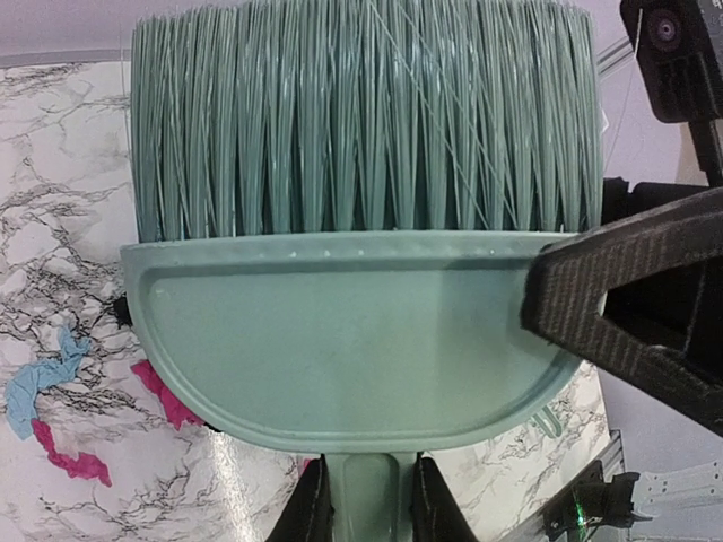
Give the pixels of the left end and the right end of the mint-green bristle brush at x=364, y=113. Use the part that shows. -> x=122, y=142 and x=608, y=127
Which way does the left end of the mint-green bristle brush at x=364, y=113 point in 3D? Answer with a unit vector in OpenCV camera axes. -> [-1.00, 0.03, 0.04]
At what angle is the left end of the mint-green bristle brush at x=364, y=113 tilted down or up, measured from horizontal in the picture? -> down by 2 deg
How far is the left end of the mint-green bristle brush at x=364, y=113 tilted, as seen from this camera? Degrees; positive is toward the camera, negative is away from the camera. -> -1
